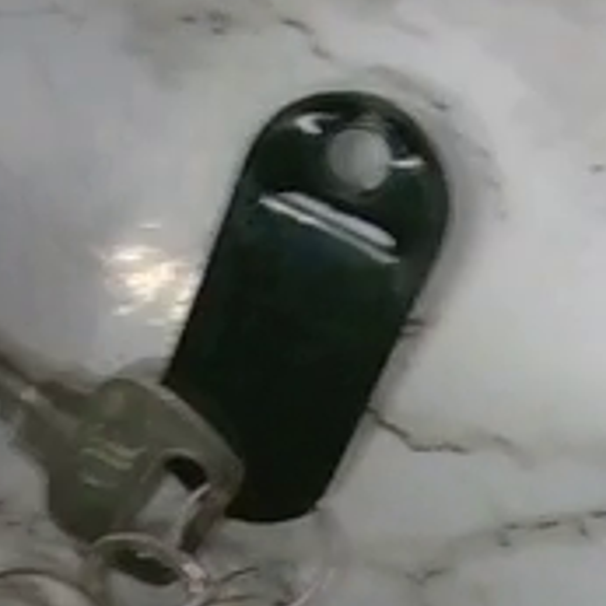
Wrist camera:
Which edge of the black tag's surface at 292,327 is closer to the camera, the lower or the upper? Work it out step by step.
Normal (right, down, forward): x=-0.24, y=0.26, z=-0.94
Result: The upper edge.

